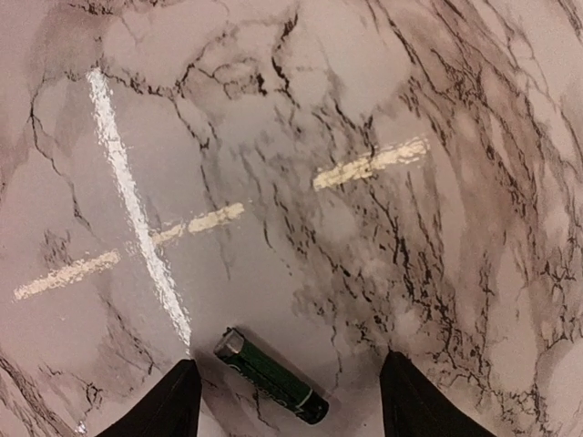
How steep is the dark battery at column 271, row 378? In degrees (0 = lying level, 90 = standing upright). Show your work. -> Ends: right column 325, row 416; left column 220, row 336
Axis, left to right (right, down, forward): [0.70, 0.70, 0.11]
Up: [0.03, 0.11, -0.99]
Result: 1°
